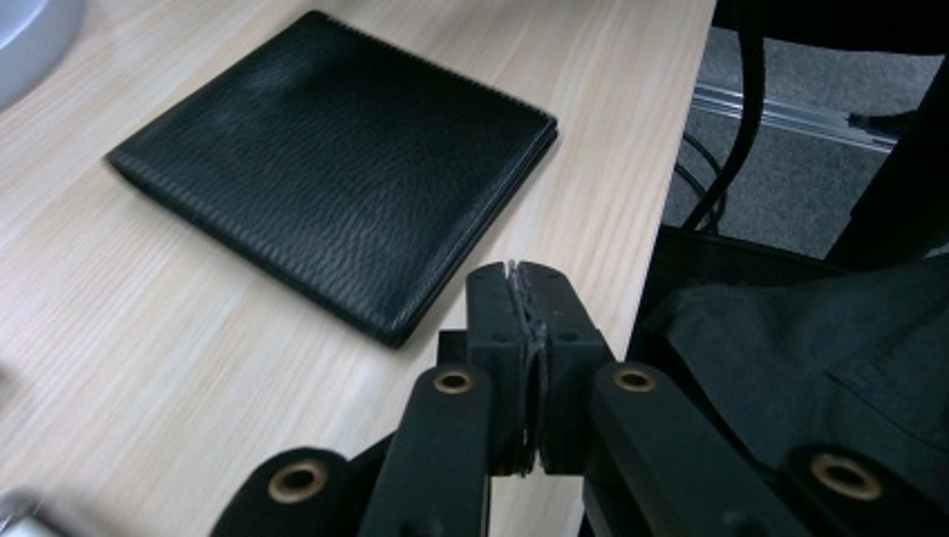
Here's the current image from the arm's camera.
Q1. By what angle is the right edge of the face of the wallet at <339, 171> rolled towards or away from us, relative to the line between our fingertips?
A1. Away from us by 1°.

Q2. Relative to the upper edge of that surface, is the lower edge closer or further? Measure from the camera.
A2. Closer.

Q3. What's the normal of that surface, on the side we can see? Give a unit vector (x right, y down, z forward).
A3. (0.02, -0.52, -0.85)

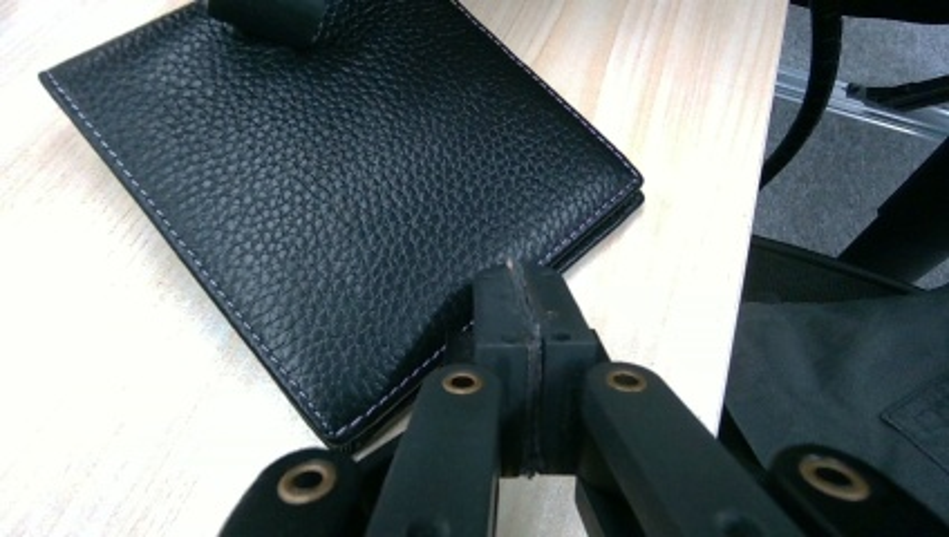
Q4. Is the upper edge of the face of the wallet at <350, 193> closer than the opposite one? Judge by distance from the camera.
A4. No.

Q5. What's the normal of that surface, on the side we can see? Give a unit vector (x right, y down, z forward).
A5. (0.11, -0.33, -0.94)

